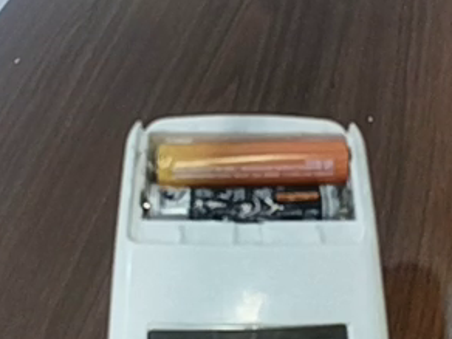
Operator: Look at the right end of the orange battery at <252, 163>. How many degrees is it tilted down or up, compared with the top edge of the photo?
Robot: 2° up
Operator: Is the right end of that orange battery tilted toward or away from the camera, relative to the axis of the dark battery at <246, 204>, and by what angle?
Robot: 2° toward
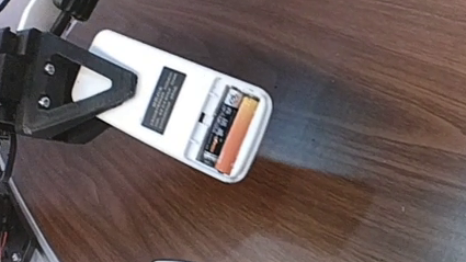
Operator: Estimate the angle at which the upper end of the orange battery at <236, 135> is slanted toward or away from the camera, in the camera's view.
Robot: 2° away
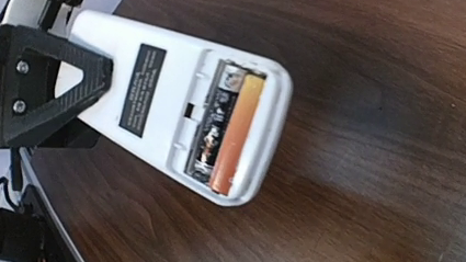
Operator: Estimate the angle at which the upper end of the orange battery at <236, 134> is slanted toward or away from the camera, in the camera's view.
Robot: 6° toward
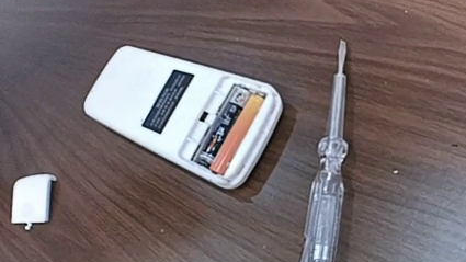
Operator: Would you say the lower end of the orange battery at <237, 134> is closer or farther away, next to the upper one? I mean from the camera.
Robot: closer
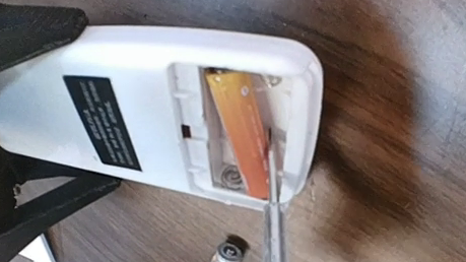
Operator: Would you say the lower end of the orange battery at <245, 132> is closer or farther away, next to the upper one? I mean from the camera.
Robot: farther away
